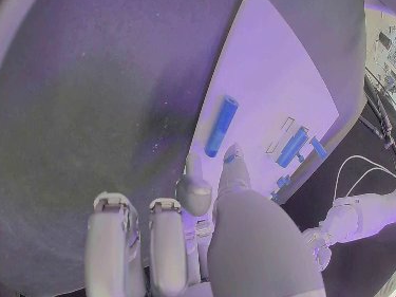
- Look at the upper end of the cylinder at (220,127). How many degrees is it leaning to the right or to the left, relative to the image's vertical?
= 23° to the right
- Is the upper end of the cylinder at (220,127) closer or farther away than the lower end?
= closer
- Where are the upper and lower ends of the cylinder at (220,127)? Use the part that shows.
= (232,98) and (208,155)
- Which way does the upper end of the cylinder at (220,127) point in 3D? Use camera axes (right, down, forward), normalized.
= x=0.32, y=-0.75, z=-0.58
